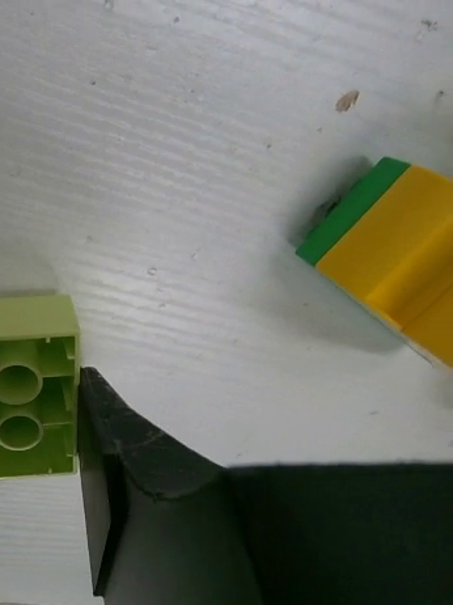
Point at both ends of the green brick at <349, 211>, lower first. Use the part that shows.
<304, 259> and <399, 157>
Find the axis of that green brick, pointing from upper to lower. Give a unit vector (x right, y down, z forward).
x=-0.65, y=0.76, z=0.09
